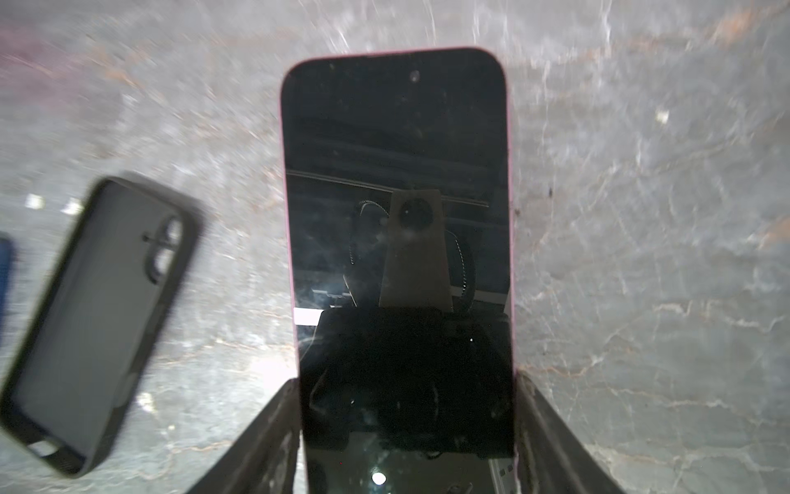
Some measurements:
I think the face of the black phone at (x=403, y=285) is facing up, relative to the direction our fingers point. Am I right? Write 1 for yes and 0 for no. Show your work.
Normal (right, down, forward): x=-0.07, y=0.06, z=-1.00
Fingers: x=0.02, y=-0.48, z=0.88
Result: 1
